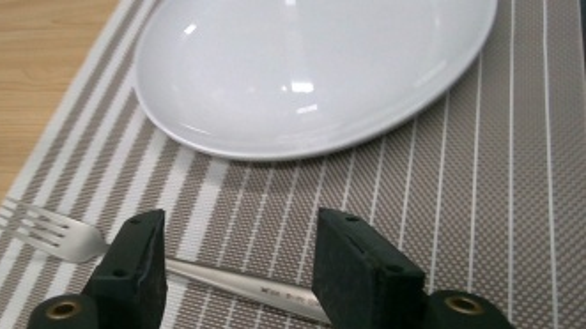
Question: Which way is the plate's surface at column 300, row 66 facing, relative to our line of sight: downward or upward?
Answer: upward

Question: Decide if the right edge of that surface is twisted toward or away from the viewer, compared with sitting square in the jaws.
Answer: toward the viewer

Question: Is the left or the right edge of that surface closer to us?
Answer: the right edge

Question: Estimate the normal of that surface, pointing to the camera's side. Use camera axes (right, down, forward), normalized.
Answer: [-0.14, -0.57, -0.81]

